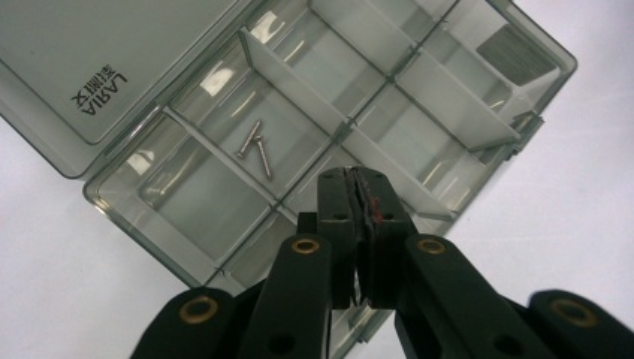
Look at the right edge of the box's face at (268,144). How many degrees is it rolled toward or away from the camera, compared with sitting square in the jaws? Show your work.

Normal (right, down, forward): (0.09, -0.04, -1.00)
Line between the fingertips: (1.00, 0.01, 0.00)
Result: Away from the camera by 5 degrees

